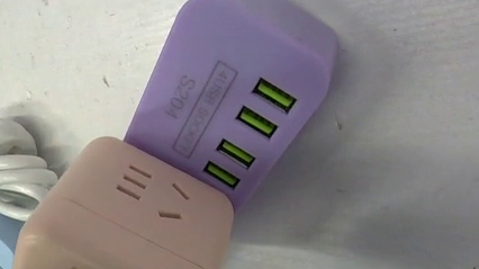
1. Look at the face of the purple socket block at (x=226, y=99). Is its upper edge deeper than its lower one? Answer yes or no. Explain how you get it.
Normal (right, down, forward): [-0.15, 0.27, -0.95]
Result: No
